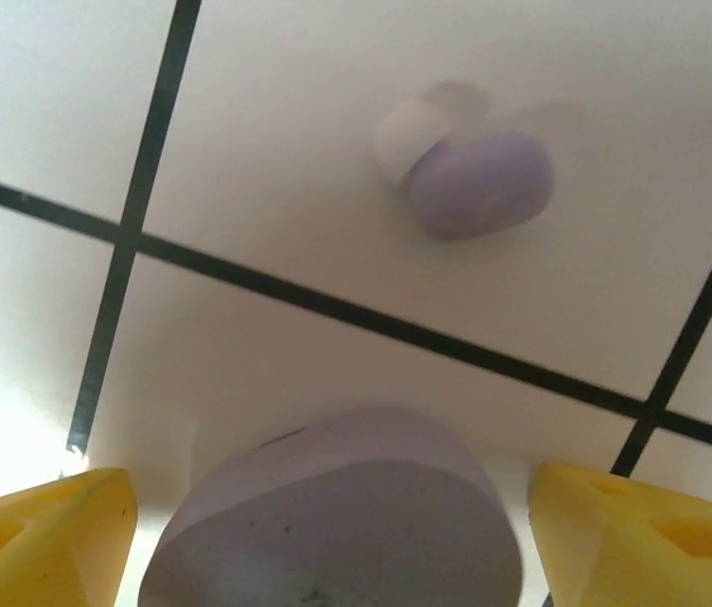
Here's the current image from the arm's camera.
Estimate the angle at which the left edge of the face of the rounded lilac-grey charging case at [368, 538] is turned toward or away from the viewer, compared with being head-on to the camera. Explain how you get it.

Normal (right, down, forward): (0.07, 0.10, -0.99)
Result: 6 deg toward.

